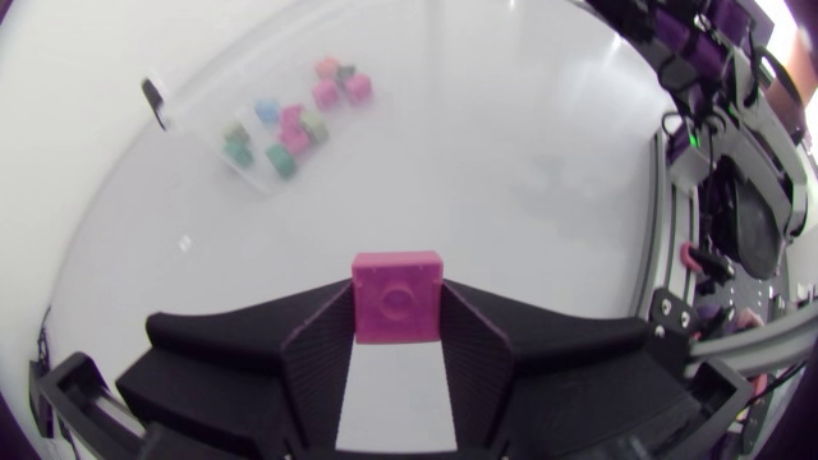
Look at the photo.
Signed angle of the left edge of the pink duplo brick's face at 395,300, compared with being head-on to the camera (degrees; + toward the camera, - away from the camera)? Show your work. Normal (right, down, forward): (0.04, 0.14, -0.99)
Result: 0
